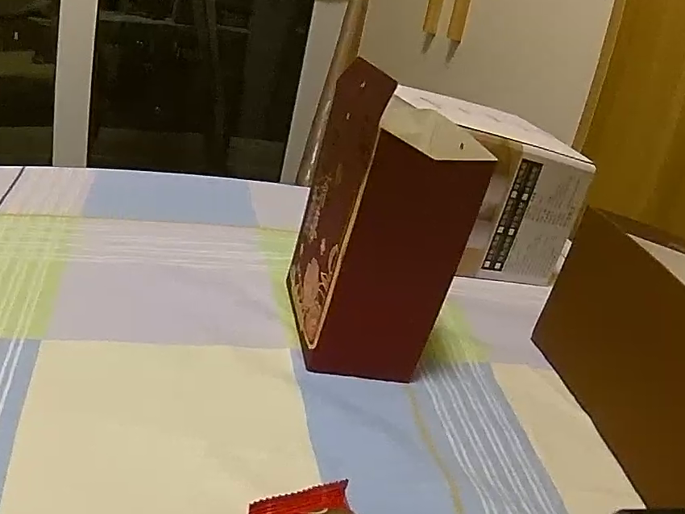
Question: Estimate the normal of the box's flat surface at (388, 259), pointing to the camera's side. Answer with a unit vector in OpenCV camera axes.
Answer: (0.21, 0.46, -0.86)

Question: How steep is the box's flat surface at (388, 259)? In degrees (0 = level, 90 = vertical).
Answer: 90 deg

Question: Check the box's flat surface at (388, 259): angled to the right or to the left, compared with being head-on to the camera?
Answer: Right

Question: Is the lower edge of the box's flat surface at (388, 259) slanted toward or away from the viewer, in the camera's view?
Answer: Away

